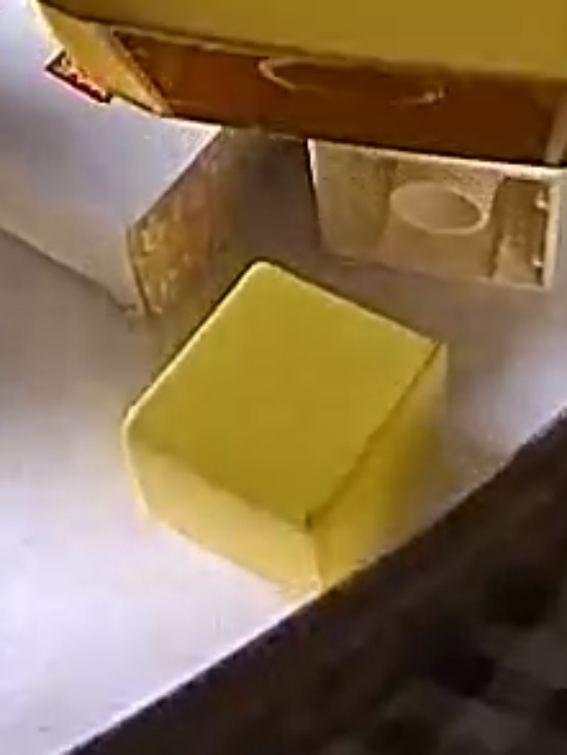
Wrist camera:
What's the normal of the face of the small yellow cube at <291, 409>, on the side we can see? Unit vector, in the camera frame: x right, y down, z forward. (-0.05, -0.39, -0.92)
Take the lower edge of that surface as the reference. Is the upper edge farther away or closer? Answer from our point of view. farther away
